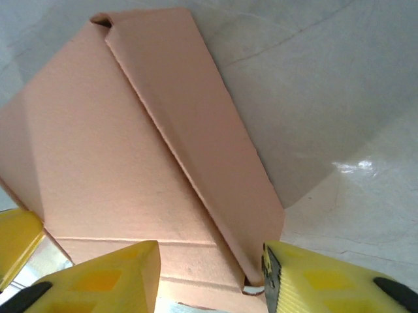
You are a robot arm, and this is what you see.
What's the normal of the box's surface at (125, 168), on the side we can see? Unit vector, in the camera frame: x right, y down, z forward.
x=-0.44, y=0.51, z=-0.74

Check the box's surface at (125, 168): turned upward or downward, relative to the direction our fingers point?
Down.

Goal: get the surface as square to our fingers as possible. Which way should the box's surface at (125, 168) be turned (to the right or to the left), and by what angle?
Turn it right by 27 degrees.

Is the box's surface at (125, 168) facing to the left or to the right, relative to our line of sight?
Left.

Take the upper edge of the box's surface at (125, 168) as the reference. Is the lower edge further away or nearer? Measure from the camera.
Further away.

